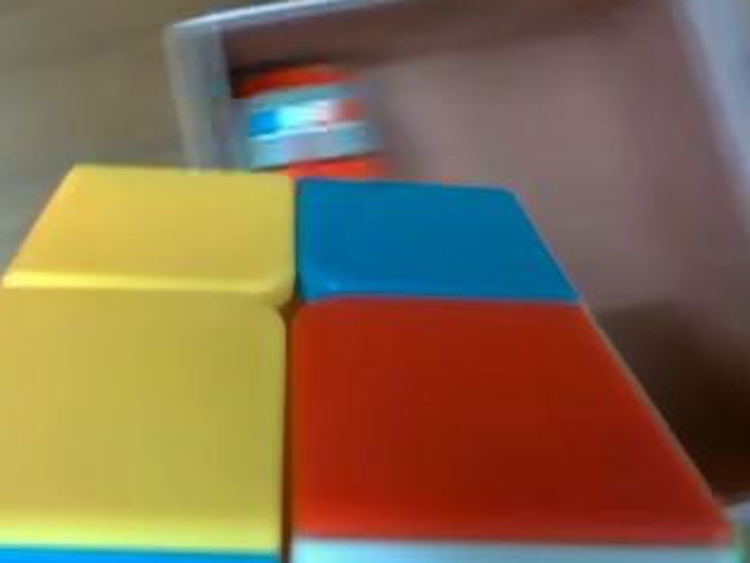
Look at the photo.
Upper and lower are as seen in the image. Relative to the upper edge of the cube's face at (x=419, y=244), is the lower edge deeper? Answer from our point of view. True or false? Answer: false
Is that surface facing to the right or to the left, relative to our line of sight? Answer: to the right
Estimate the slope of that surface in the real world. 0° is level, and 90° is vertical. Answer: 53°
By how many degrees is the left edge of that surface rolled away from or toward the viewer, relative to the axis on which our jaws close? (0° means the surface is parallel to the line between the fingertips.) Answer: toward the viewer by 1°
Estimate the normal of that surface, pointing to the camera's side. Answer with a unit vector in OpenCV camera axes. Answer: x=0.08, y=-0.83, z=-0.55
